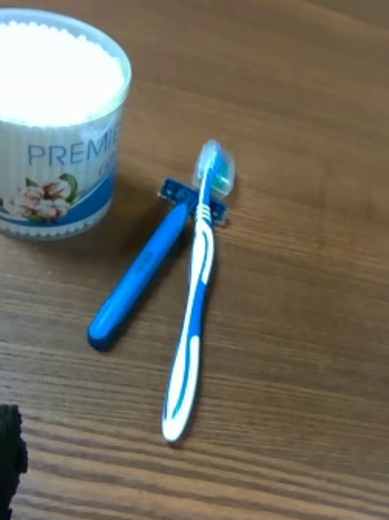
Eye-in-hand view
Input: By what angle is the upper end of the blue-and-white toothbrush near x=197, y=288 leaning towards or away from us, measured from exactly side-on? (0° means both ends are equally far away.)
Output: 36 degrees away from us
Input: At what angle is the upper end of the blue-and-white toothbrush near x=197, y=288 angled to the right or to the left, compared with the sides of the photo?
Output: 8 degrees to the right
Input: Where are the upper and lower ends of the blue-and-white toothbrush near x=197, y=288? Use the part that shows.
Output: x=217, y=141 and x=176, y=442
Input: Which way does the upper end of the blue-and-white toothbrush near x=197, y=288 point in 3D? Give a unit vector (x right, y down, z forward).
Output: x=0.12, y=-0.81, z=0.58
